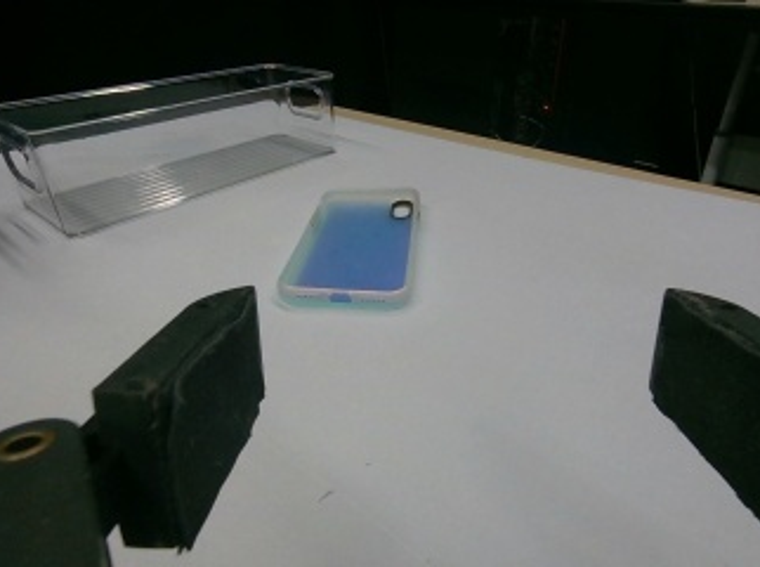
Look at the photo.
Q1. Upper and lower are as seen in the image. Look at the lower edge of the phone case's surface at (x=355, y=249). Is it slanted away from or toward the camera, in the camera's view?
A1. toward

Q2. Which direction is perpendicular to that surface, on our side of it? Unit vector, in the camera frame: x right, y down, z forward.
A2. [-0.04, -0.85, -0.52]

